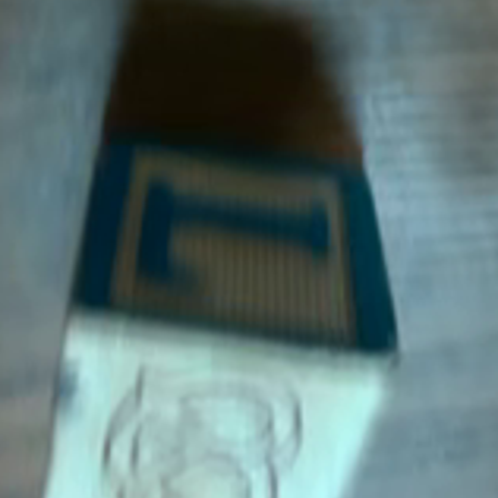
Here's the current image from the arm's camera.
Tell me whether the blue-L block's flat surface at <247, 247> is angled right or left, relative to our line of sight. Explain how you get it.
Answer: Normal (right, down, forward): x=0.19, y=-0.76, z=-0.63
Result: right
